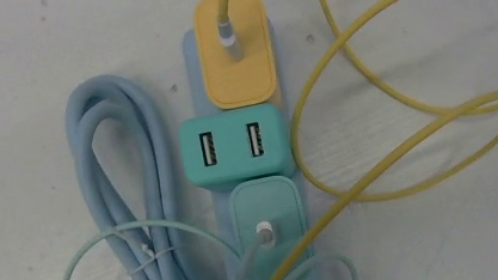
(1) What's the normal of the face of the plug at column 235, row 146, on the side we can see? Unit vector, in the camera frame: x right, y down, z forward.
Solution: x=-0.14, y=-0.12, z=-0.98
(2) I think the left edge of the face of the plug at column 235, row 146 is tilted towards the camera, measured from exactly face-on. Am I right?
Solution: no
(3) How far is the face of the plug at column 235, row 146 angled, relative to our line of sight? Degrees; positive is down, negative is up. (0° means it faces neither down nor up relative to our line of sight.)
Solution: -6
